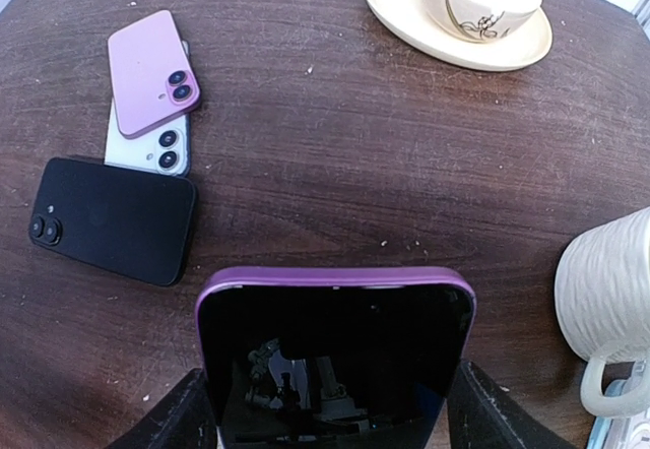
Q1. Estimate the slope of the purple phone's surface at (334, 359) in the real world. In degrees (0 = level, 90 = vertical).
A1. 38°

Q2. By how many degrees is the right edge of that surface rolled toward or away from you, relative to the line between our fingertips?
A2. away by 5°

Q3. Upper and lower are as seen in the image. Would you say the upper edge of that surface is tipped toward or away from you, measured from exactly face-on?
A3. toward

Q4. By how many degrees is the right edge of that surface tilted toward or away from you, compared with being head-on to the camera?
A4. away by 8°

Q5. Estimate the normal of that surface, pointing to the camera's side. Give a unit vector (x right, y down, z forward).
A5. [0.07, 0.32, -0.94]

